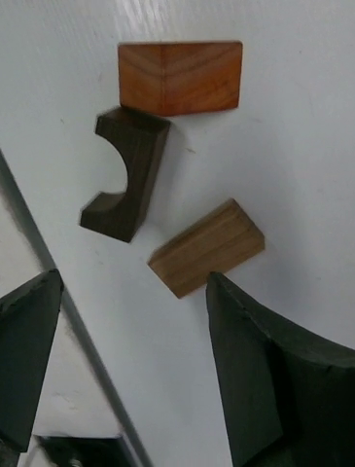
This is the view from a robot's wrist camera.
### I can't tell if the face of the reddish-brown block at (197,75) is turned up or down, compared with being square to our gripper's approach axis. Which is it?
up

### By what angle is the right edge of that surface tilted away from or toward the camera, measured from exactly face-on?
away from the camera by 36°

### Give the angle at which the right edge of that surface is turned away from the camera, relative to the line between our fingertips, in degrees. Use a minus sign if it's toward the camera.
30

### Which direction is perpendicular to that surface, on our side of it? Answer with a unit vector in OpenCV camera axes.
(0.55, 0.37, -0.75)

